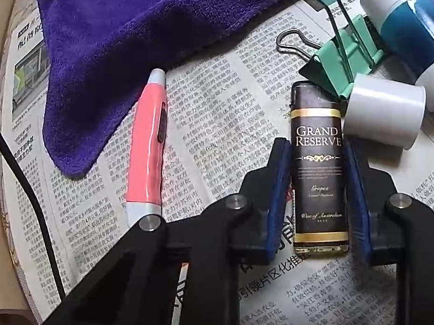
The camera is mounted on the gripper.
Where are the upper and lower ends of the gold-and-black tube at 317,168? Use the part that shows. 311,80 and 323,254
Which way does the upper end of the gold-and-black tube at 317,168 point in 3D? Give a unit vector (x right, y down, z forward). (0.05, -0.98, 0.19)
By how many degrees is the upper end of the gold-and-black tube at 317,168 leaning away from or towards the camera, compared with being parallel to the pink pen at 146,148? towards the camera by 5 degrees
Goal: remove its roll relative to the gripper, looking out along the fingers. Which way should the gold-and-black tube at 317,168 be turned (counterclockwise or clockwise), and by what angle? turn it clockwise by 5 degrees
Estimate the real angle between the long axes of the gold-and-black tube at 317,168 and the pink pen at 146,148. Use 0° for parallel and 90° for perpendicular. 6 degrees
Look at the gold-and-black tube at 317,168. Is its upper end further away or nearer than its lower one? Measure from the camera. further away
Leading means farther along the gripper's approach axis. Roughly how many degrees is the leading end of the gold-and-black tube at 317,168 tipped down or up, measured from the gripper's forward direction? up by 46 degrees
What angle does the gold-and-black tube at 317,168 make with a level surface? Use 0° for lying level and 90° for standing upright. 3 degrees
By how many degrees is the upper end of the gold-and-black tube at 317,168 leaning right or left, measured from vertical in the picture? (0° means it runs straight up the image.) left by 4 degrees
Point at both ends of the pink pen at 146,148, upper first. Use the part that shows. 158,68 and 143,228
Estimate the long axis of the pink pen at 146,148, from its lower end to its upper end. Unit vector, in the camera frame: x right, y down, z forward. (0.02, -0.96, 0.28)
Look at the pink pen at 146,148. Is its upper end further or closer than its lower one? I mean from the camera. further
